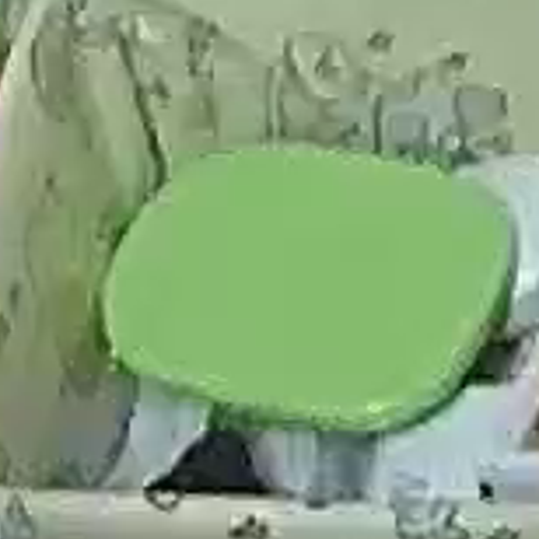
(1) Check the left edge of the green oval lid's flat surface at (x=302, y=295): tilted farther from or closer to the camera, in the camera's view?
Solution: farther
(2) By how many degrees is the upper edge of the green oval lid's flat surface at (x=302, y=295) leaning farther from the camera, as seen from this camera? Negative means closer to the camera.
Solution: 38
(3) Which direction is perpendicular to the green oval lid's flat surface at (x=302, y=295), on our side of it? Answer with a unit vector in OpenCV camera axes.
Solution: x=-0.25, y=-0.61, z=-0.75
